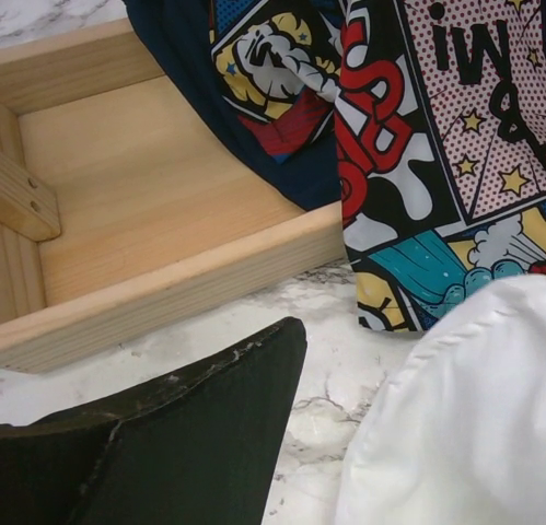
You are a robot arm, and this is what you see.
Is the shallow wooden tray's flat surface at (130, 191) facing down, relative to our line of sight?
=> nope
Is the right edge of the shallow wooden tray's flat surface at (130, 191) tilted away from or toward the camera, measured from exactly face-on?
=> toward
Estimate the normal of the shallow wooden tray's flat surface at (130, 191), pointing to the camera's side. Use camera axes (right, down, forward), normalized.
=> [-0.31, -0.37, -0.88]
